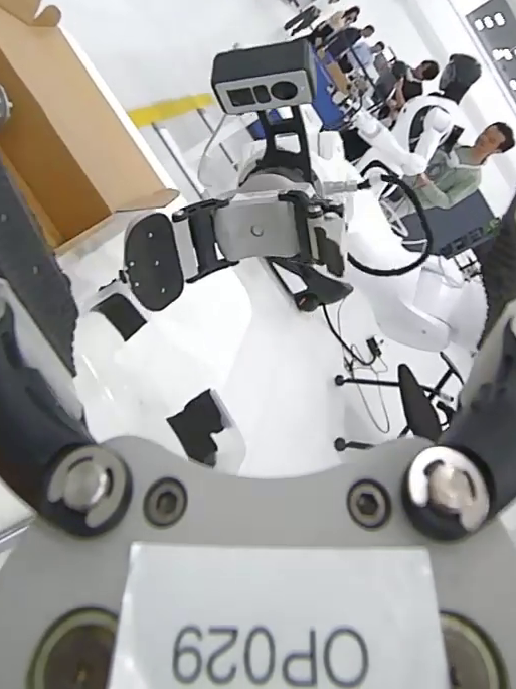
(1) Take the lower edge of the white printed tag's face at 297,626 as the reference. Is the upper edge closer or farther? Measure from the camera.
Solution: Farther.
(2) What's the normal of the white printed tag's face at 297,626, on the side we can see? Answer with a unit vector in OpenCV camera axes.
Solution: [-0.02, -0.66, -0.75]
